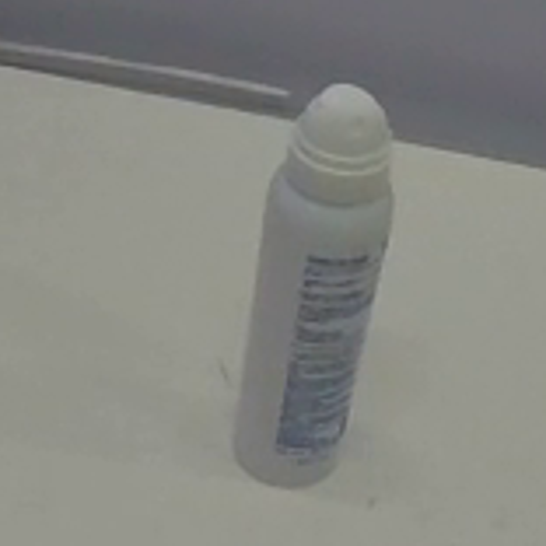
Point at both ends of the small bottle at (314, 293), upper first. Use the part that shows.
(355, 87) and (277, 484)

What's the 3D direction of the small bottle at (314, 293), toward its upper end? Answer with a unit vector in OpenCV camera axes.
x=0.14, y=-0.81, z=-0.57

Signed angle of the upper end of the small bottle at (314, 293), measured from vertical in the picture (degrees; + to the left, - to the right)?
-11

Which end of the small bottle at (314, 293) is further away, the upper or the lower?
lower

